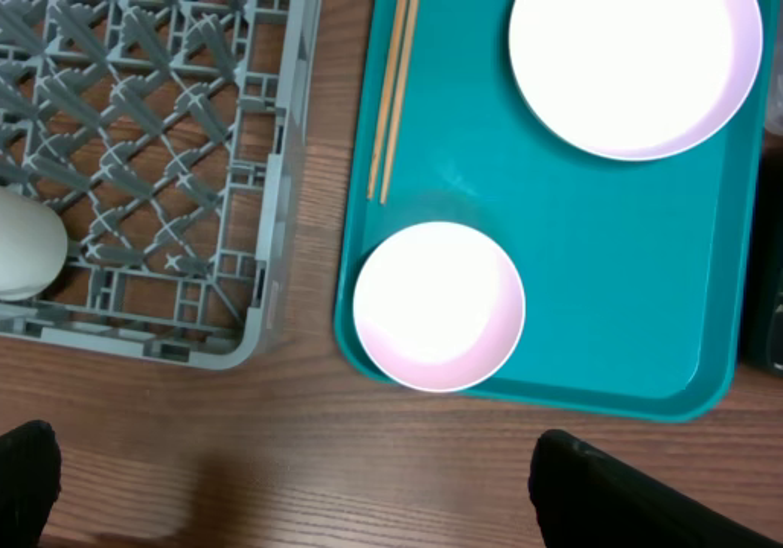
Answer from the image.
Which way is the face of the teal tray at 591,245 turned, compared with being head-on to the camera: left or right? right
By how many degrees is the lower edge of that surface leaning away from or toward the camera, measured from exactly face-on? 5° toward the camera
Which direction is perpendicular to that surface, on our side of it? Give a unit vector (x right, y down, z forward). [0.13, -0.03, -0.99]
